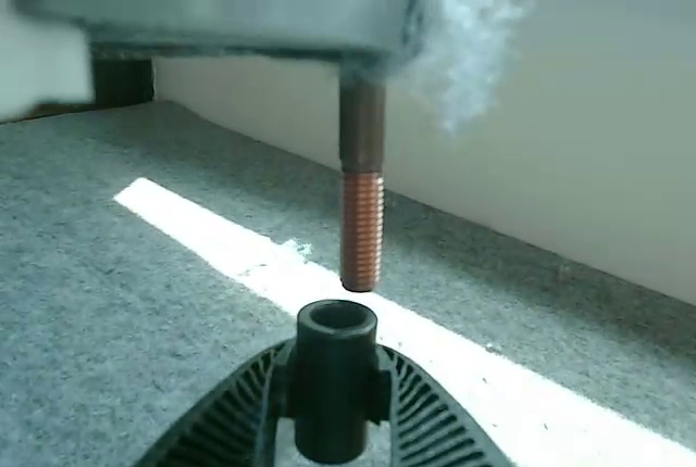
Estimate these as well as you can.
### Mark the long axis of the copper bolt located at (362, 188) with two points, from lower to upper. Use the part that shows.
(361, 291) and (362, 78)

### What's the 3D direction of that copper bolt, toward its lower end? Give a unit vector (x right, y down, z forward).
(0.00, 0.96, 0.28)

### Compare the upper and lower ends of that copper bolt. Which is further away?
the lower end

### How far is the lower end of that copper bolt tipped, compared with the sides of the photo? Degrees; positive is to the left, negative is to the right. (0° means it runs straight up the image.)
0

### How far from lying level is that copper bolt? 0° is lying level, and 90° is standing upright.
76°

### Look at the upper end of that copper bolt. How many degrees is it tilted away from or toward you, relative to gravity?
12° away from me

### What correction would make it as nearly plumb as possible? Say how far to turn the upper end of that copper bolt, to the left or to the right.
turn it 7° to the right

